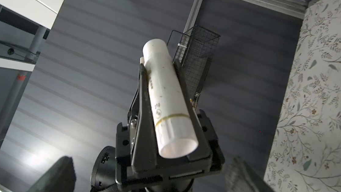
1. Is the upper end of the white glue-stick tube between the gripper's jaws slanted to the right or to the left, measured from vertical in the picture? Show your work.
Ends: upper <151, 39>; lower <182, 156>
Result: Left
